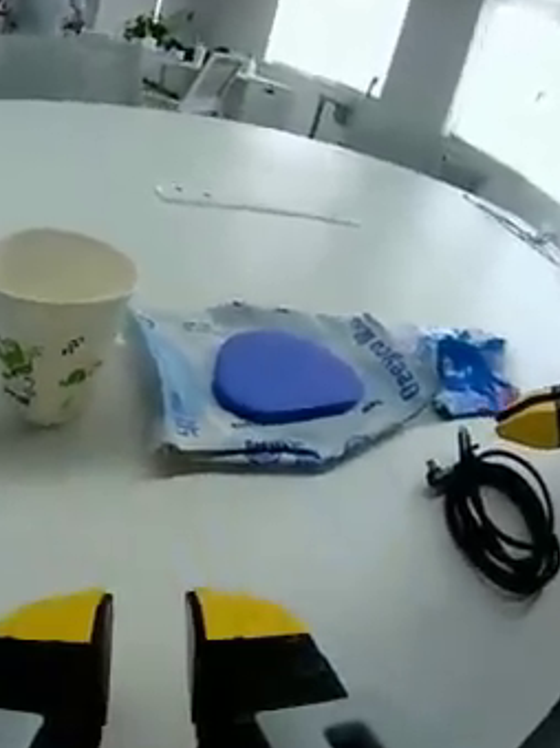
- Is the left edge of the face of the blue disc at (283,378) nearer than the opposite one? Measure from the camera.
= Yep
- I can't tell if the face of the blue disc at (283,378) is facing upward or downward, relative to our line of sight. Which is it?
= Up
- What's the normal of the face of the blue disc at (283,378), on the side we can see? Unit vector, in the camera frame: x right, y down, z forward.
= x=0.38, y=-0.71, z=-0.60
